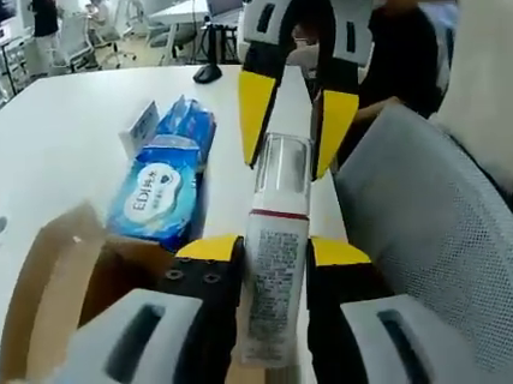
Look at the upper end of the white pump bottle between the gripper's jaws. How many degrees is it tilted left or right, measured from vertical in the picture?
6 deg right.
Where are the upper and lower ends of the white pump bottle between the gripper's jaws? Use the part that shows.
(x=287, y=134) and (x=263, y=367)
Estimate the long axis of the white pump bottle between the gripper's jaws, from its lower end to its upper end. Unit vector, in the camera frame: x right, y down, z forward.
[0.13, -0.94, 0.33]
